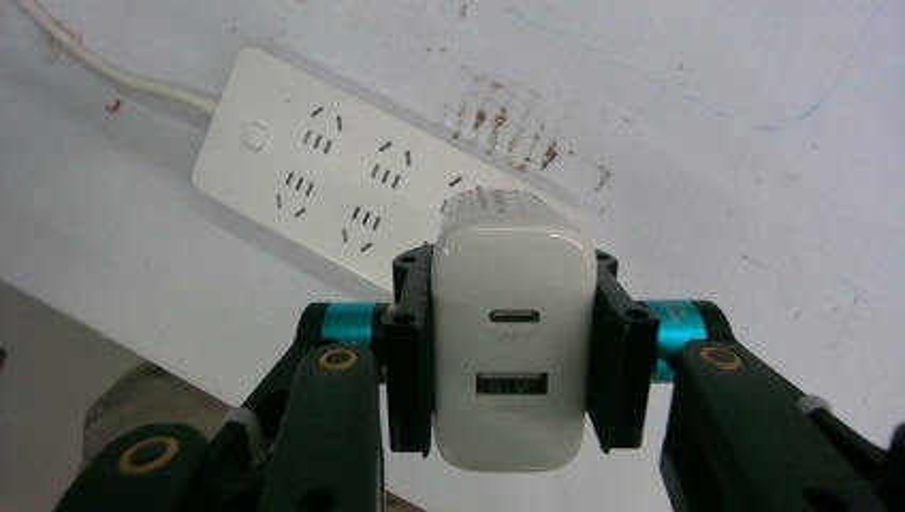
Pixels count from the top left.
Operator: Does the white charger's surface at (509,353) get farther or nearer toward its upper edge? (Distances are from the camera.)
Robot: nearer
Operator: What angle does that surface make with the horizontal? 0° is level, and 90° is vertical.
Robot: 9°
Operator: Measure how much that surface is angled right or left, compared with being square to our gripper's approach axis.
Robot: 1° left
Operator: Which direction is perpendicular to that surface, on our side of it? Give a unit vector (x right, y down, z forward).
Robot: x=-0.01, y=0.24, z=-0.97
